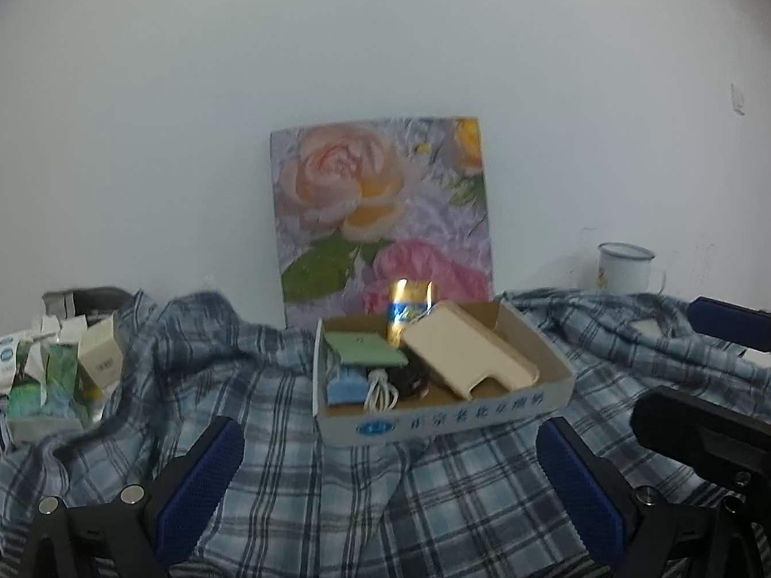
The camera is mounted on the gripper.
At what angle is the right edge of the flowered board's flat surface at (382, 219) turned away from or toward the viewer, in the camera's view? Away from the viewer by 4°.
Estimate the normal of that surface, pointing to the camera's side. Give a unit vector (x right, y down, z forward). (0.07, 0.09, -0.99)
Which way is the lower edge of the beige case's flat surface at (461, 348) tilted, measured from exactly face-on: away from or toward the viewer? Toward the viewer.
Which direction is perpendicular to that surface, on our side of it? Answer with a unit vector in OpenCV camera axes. (-0.16, -0.73, -0.67)
